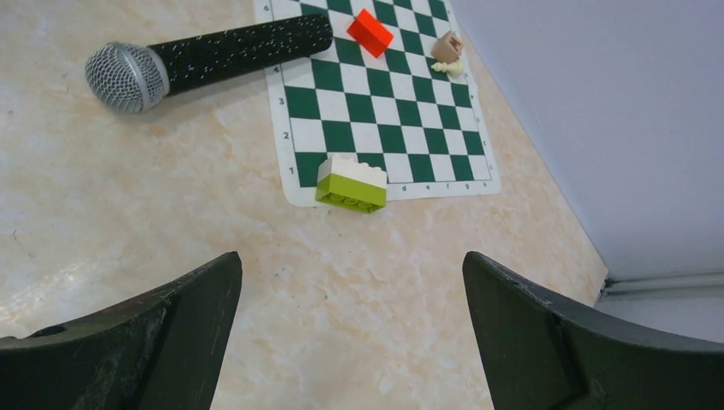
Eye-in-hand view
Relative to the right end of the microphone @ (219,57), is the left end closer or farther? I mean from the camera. Closer
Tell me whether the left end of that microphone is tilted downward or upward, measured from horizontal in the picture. Down
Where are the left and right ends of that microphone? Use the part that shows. (91,89) and (331,28)
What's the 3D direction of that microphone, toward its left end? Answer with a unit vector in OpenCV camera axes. (-0.61, 0.47, -0.64)
